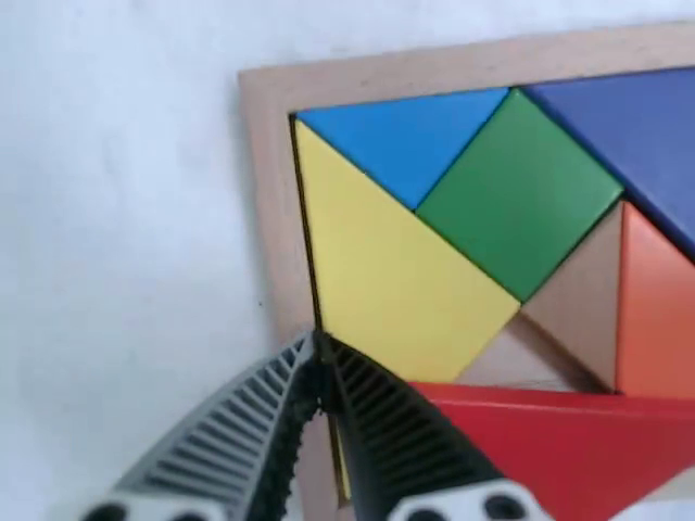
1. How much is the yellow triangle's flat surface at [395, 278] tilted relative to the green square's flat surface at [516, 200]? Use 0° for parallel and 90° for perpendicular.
1°
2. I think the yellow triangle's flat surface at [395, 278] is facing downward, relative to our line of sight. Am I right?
yes
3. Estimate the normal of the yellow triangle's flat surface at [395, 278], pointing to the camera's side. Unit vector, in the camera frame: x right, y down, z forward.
x=0.00, y=0.22, z=-0.98
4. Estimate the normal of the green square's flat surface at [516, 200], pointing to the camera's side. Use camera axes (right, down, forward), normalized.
x=0.00, y=0.21, z=-0.98
